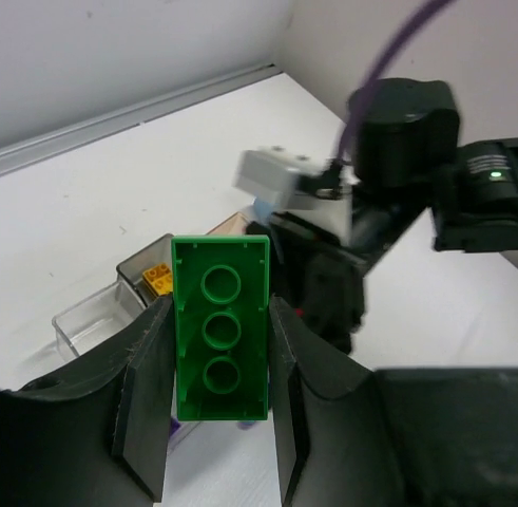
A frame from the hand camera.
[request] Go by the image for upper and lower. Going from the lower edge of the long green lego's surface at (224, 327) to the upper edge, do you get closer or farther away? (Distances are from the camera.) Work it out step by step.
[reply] Normal (right, down, forward): [0.07, 0.15, -0.99]
Result: Closer
